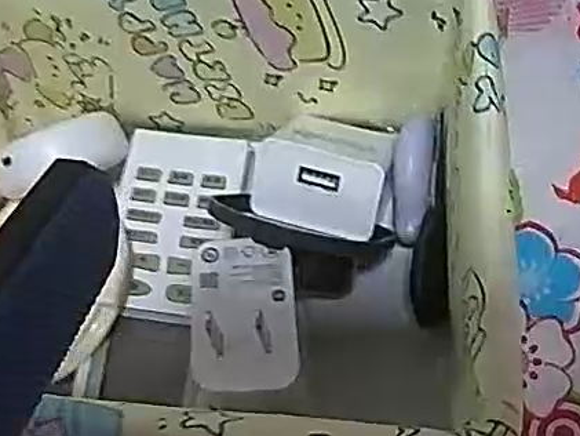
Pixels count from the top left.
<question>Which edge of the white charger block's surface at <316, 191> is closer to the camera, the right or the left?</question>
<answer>right</answer>
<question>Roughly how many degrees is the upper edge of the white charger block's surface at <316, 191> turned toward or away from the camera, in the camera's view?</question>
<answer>5 deg toward</answer>
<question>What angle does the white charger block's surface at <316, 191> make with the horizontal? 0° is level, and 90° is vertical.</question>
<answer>37 deg</answer>
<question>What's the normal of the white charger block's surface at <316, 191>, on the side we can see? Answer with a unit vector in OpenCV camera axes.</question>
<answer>(-0.22, 0.12, -0.97)</answer>
